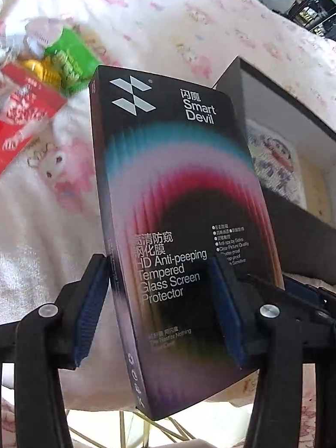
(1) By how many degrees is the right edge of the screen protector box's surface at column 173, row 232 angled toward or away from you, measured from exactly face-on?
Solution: Away by 29 degrees.
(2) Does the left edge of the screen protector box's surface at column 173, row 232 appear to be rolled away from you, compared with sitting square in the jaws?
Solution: No.
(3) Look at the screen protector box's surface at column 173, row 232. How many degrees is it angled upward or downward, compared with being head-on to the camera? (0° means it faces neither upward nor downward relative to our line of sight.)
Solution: Up by 12 degrees.
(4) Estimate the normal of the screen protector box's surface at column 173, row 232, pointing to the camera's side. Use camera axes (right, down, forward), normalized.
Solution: x=0.46, y=-0.21, z=-0.86
